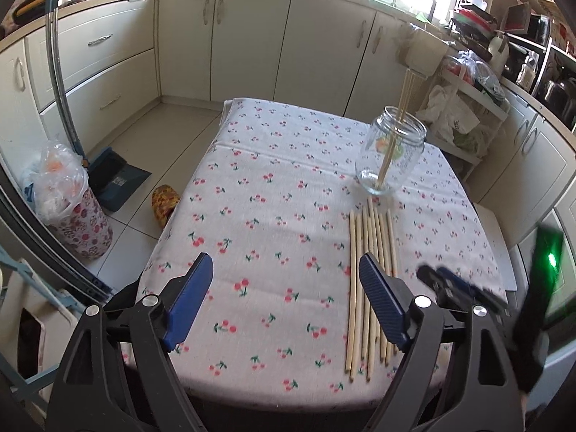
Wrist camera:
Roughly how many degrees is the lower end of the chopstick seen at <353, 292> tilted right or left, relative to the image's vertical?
2° left
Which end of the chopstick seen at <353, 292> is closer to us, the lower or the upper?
the lower end
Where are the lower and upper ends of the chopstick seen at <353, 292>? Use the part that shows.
<347, 372> and <352, 210>
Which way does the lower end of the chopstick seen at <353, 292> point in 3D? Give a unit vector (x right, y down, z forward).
(-0.16, 0.75, -0.64)
